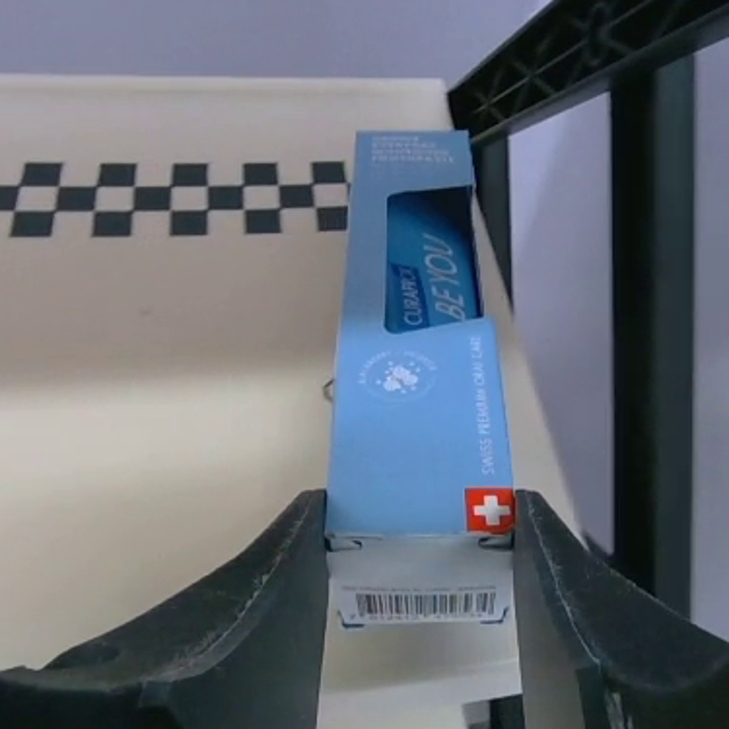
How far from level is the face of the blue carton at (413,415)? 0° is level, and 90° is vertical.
11 degrees

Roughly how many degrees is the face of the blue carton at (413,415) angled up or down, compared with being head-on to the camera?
up by 44 degrees

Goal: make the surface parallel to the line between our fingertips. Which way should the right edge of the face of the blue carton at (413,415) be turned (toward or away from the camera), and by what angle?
turn it toward the camera by 2 degrees

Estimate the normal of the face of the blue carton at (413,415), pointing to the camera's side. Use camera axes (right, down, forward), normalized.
[-0.06, -0.74, -0.68]

